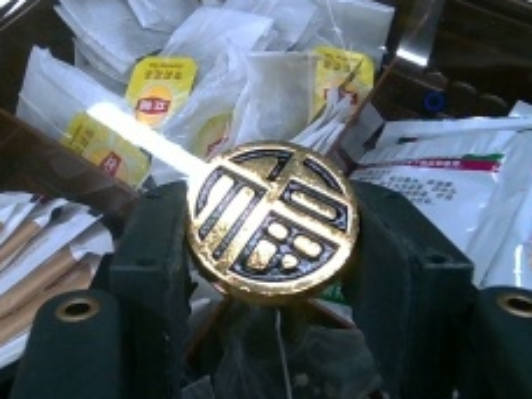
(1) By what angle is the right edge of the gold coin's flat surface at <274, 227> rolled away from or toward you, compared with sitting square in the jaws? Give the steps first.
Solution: Normal (right, down, forward): (0.00, -0.53, -0.85)
Line between the fingertips: (1.00, 0.00, 0.09)
Result: 4 deg toward
